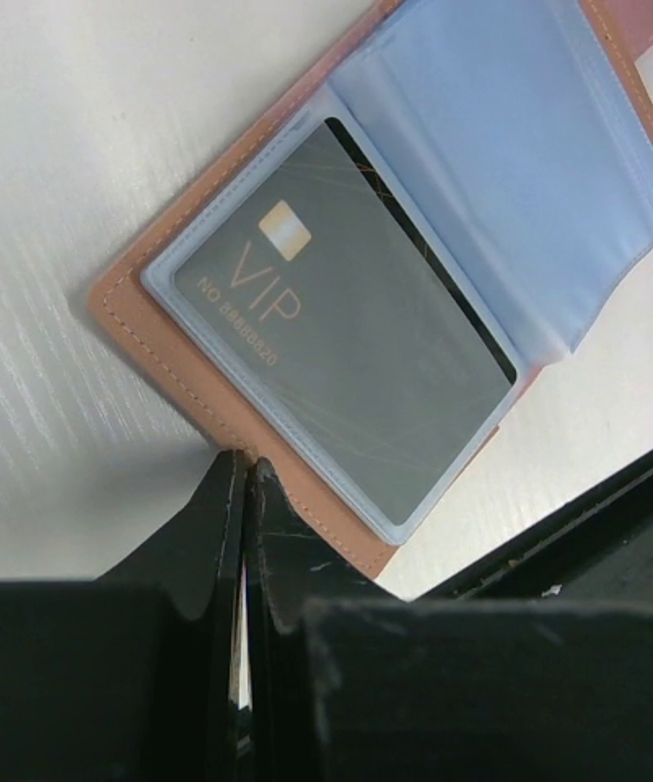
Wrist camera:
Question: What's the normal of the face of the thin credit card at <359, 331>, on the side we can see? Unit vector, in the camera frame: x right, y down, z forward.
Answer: x=0.45, y=0.12, z=-0.89

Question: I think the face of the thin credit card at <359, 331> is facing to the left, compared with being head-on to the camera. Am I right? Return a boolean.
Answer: false

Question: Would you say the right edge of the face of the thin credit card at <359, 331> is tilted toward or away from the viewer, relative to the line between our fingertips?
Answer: away from the viewer

